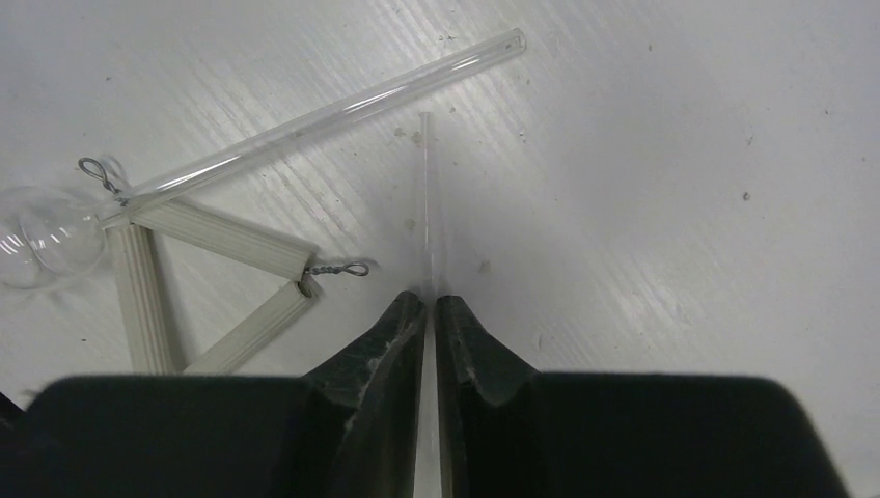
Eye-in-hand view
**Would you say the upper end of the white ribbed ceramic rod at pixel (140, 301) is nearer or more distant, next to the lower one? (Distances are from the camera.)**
nearer

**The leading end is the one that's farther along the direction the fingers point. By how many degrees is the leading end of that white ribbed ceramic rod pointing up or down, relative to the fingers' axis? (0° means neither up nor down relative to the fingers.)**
up by 47°

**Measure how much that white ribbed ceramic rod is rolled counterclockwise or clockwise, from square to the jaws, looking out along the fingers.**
counterclockwise by 8°

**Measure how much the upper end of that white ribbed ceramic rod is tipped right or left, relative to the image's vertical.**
left by 10°

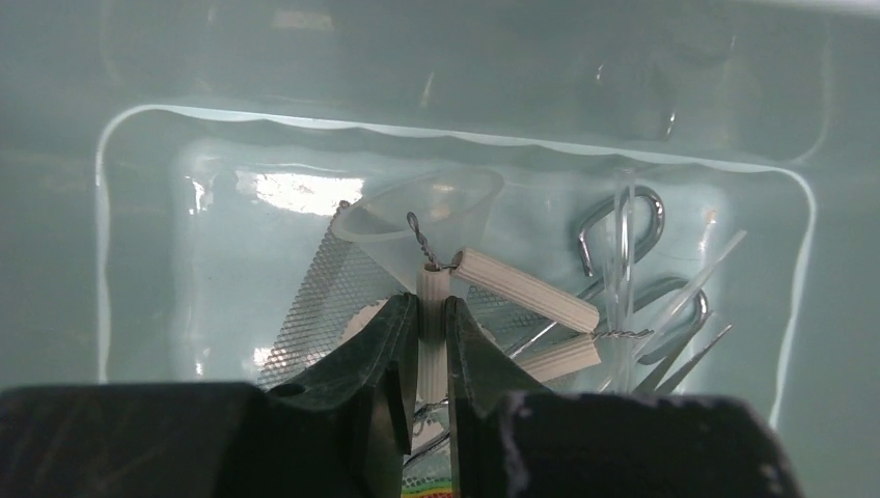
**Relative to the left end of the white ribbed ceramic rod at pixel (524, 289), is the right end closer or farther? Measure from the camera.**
farther

